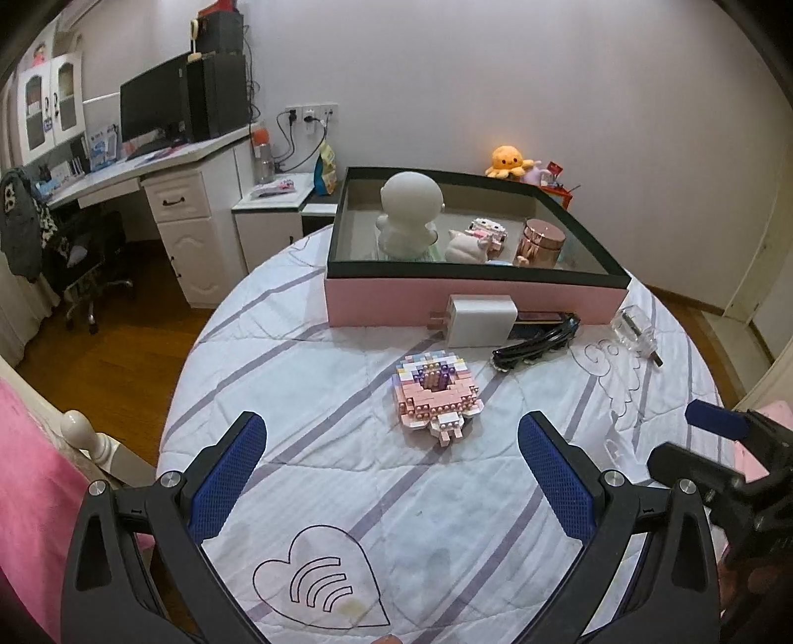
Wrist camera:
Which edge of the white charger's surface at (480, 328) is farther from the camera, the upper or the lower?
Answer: The lower edge.
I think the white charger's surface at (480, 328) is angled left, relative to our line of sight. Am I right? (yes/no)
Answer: No.
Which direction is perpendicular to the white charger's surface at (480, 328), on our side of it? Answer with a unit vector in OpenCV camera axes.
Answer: x=0.08, y=0.64, z=-0.76
